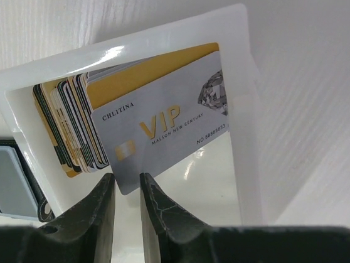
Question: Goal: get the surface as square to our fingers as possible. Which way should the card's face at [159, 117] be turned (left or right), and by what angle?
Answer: turn it 20 degrees left

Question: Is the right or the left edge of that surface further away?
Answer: right

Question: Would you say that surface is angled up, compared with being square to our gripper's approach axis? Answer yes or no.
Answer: yes

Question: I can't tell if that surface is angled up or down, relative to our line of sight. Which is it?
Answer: down

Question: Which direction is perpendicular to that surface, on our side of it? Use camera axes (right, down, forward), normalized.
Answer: x=0.44, y=0.22, z=-0.87

